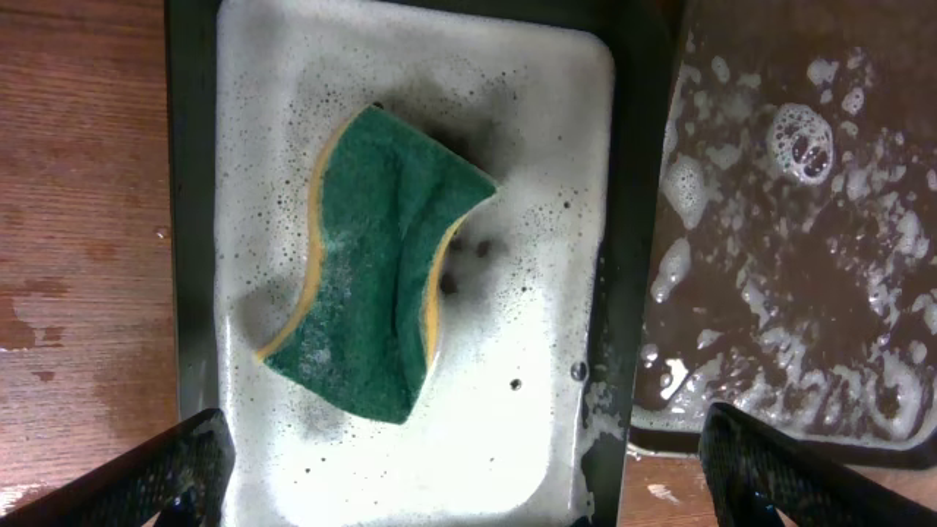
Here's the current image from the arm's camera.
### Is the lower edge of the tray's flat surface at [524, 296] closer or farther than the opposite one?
Farther

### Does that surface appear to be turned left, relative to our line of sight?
No

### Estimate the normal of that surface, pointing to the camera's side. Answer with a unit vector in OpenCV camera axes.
x=0.23, y=0.14, z=-0.96

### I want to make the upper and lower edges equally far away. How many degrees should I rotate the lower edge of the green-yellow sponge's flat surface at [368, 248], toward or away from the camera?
Turn it 5 degrees toward the camera

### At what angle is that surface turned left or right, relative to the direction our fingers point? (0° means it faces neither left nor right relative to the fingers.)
11 degrees right

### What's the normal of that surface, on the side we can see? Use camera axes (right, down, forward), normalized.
x=0.18, y=0.12, z=-0.98

